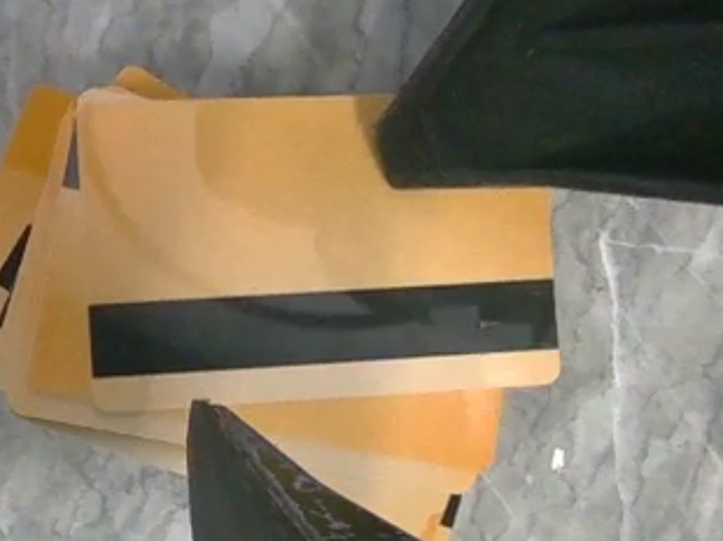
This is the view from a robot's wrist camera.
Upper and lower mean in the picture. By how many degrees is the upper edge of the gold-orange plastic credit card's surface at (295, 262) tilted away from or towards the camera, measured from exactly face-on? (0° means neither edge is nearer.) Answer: Away by 3 degrees
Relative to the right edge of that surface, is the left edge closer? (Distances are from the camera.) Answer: Yes
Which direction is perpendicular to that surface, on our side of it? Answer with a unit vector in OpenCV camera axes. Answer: (0.37, -0.04, -0.93)
